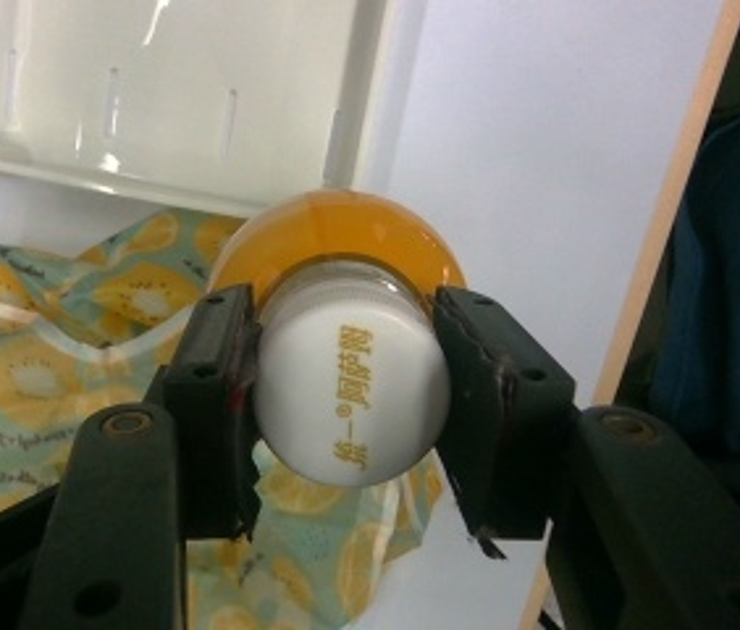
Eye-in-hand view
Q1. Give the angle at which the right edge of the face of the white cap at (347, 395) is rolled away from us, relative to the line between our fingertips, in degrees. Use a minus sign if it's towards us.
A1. -1

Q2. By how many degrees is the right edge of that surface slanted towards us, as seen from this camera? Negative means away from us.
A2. -5

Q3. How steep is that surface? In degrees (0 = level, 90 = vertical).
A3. 3 degrees.

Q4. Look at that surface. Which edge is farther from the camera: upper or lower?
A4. The lower edge.

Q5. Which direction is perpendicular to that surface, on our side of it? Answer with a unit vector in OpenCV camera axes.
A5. x=0.12, y=0.20, z=-0.97

